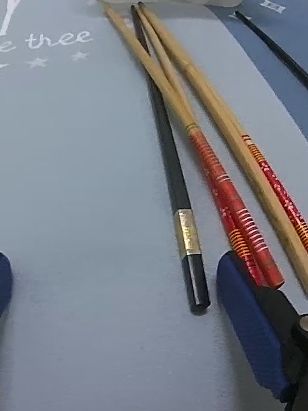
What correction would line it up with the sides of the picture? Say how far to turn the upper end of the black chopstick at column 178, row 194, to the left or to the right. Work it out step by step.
Ends: upper column 151, row 76; lower column 201, row 313
Result: turn it 12 degrees right

